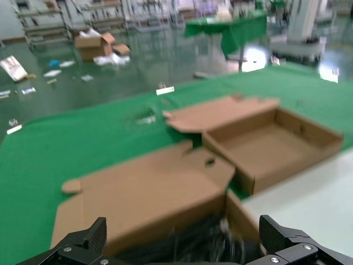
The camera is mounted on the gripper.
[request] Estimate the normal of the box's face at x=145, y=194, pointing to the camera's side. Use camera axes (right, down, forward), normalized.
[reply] (-0.18, -0.91, -0.38)
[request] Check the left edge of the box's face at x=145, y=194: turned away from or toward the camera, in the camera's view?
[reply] away
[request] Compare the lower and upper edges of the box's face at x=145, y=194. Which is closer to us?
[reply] the lower edge
